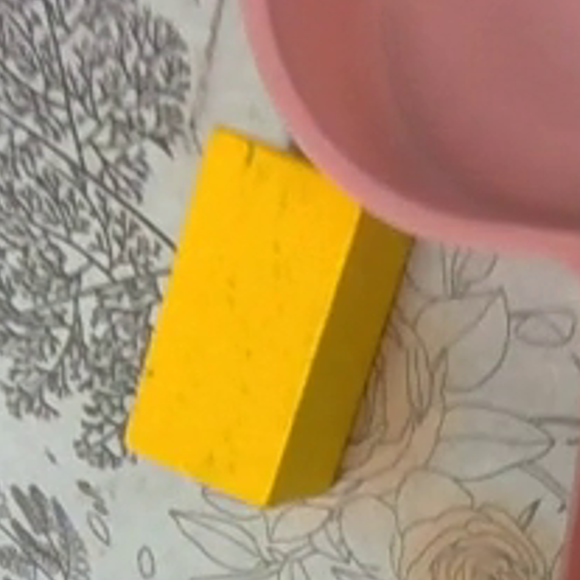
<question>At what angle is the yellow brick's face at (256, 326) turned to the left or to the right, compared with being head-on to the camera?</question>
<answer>25° left</answer>
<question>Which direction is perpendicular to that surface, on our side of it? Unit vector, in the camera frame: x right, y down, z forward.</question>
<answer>[-0.40, -0.02, -0.92]</answer>
